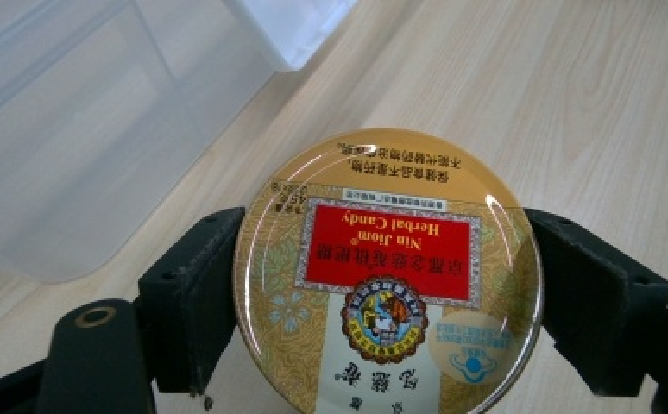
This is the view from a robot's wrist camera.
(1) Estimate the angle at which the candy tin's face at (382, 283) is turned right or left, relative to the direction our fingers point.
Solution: 2° right
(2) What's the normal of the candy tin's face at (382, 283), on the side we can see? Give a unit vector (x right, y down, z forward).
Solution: x=-0.01, y=-0.31, z=-0.95
